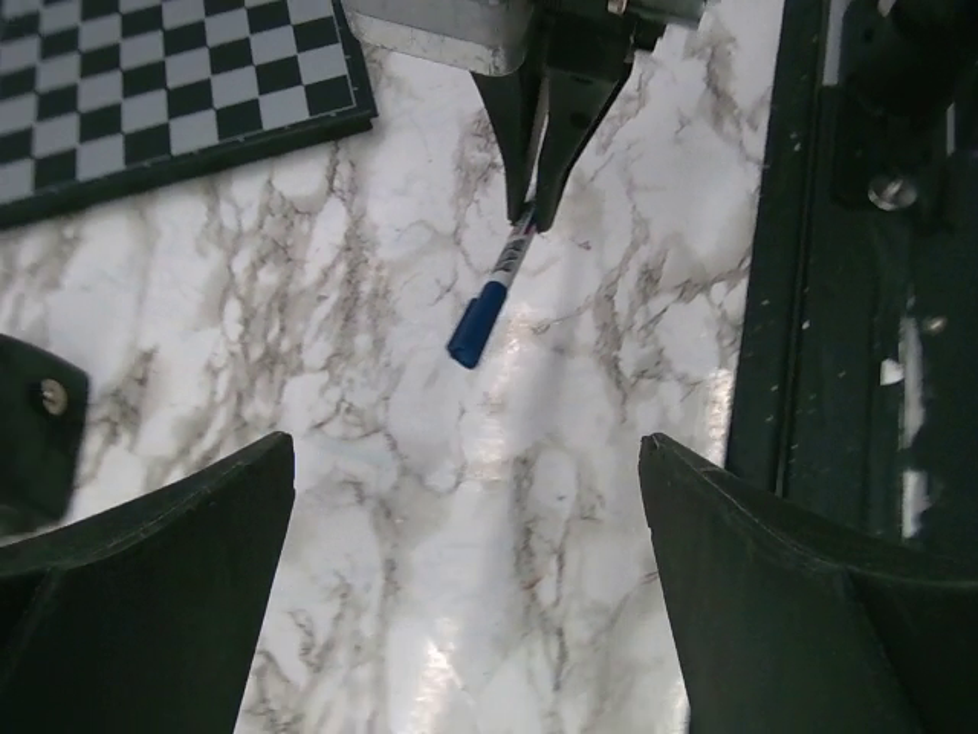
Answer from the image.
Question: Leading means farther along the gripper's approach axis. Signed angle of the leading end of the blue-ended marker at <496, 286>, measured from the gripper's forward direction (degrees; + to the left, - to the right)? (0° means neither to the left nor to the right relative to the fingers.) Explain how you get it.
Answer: Ends: upper <537, 207>; lower <457, 363>
Axis, lower to upper (right, down, forward): x=0.32, y=-0.70, z=0.64
Fingers: x=0.00, y=-0.76, z=0.65
Result: -19

